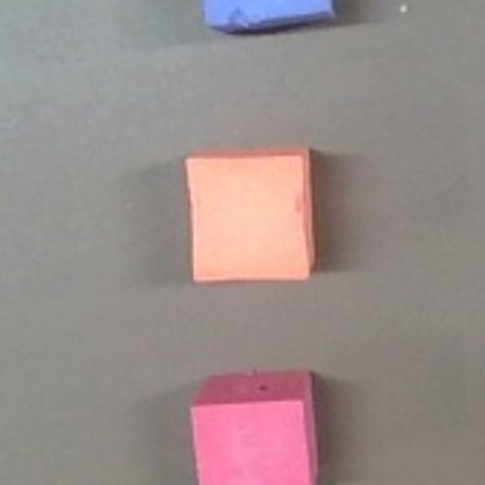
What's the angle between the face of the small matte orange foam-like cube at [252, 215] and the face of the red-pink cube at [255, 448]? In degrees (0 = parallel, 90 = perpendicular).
4 deg
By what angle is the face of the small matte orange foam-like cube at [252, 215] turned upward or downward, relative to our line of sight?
4 deg down
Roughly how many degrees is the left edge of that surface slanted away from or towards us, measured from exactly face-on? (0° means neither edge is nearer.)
5 deg away
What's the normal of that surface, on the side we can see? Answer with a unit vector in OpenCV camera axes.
(-0.10, 0.09, -0.99)
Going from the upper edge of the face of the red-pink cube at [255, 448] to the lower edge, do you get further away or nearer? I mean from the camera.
further away
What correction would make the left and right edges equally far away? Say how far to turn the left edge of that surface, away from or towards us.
turn it 7 deg towards us
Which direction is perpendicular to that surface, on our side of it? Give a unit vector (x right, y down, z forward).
(-0.12, 0.15, -0.98)
